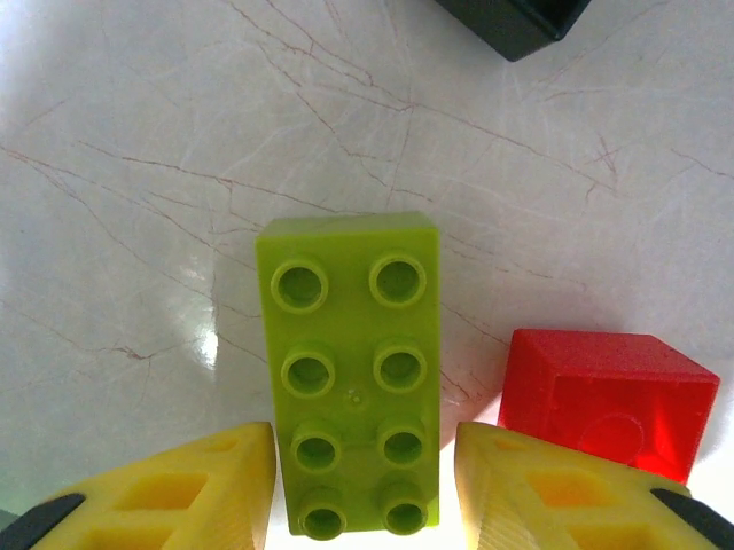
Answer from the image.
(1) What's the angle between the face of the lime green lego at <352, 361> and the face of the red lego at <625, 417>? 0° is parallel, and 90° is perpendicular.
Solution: 1 degree
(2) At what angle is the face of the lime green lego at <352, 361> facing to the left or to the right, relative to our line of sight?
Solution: to the right by 1 degree
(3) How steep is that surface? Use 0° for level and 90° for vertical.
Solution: 1 degree
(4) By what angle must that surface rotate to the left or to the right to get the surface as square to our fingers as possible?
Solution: turn it to the left by 2 degrees
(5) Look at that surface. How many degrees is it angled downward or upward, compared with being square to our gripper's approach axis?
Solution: upward by 11 degrees
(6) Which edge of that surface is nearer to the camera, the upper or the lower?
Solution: the upper edge
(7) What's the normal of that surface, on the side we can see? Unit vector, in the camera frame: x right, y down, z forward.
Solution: x=0.05, y=0.26, z=-0.96
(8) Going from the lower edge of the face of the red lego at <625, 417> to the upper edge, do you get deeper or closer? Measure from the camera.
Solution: closer
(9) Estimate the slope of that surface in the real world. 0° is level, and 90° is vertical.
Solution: 1 degree
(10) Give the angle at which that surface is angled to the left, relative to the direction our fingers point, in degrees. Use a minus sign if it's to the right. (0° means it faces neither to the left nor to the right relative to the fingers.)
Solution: -1
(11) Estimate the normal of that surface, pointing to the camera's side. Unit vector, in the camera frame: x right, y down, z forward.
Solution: x=0.03, y=0.26, z=-0.97
